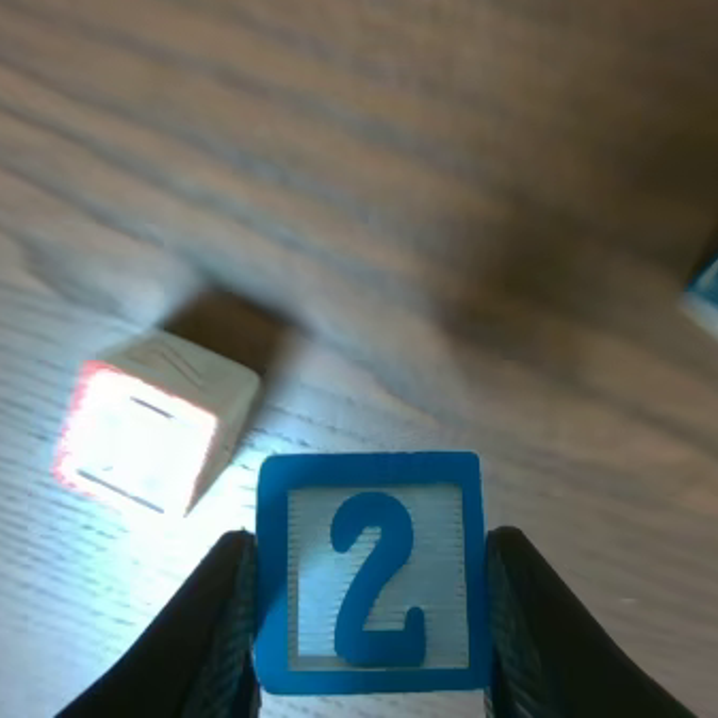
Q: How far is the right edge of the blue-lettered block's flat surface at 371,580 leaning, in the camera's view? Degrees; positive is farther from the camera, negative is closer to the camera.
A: 2
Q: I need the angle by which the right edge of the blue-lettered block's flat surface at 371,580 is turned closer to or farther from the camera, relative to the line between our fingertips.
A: Farther by 1°
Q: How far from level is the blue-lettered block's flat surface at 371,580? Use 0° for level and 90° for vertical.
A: 28°
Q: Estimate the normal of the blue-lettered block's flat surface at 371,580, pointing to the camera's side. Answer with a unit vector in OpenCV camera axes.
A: x=0.02, y=-0.22, z=-0.97
